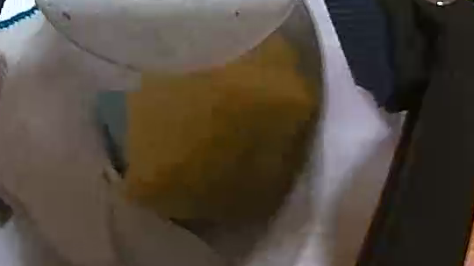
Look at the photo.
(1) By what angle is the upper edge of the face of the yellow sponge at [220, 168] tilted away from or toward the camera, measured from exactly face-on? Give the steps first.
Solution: Normal (right, down, forward): [-0.41, -0.11, -0.91]
Result: away by 4 degrees
